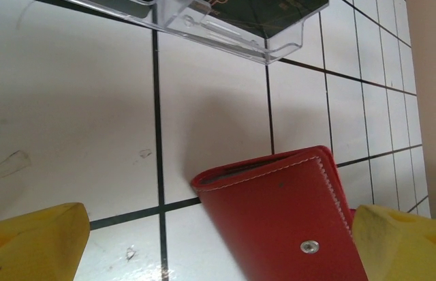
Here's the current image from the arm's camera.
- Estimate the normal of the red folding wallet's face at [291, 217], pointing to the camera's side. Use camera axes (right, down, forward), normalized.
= (-0.23, 0.45, -0.86)
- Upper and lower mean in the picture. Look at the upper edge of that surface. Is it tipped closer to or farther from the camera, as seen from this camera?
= Closer
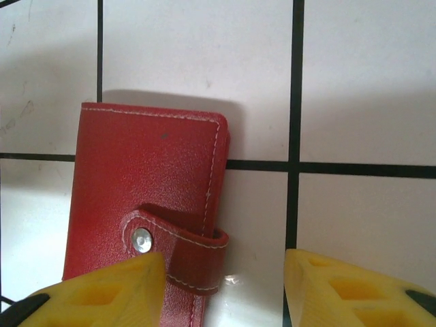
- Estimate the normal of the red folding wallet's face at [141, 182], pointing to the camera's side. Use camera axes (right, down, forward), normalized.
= (-0.39, -0.04, -0.92)
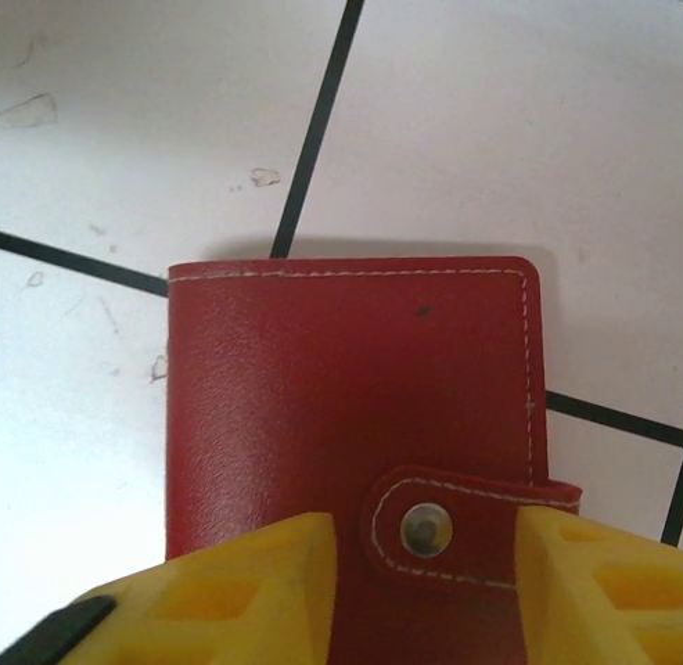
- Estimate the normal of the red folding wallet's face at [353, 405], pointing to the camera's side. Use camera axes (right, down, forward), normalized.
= (-0.11, -0.07, -0.99)
